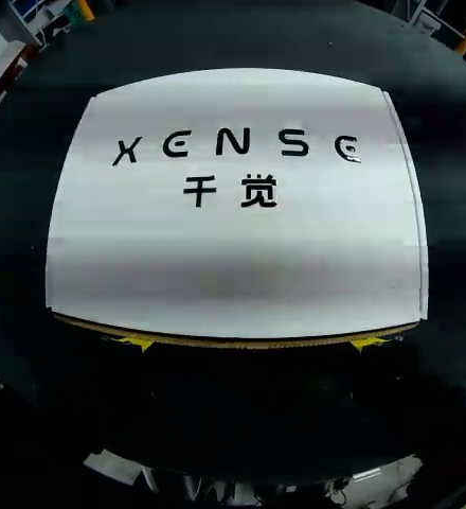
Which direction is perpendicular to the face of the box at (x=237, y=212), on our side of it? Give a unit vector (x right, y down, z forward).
(-0.09, -0.08, -0.99)
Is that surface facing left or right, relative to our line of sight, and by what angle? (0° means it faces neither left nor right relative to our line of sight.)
Left by 4 degrees.
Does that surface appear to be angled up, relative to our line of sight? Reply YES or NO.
YES
